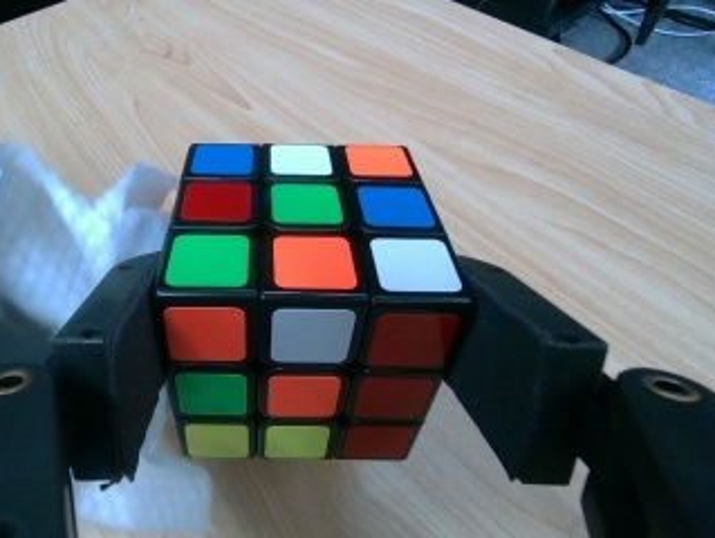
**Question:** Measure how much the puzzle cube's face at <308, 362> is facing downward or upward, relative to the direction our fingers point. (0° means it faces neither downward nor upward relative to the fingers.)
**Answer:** 20° down

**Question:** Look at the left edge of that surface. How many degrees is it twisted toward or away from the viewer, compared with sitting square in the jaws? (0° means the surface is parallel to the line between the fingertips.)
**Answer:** 0°

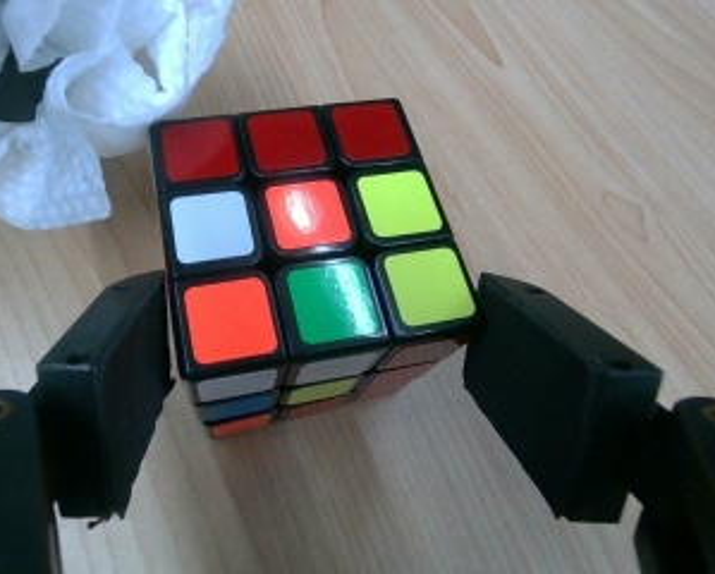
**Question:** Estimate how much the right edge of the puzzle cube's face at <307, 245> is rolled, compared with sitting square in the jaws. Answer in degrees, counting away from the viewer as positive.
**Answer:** 6

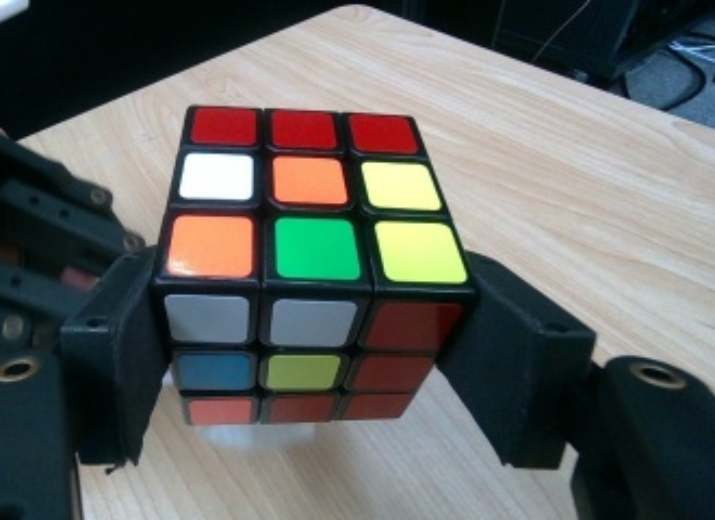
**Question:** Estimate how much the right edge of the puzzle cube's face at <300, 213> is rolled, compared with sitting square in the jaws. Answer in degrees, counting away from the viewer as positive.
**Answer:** 2

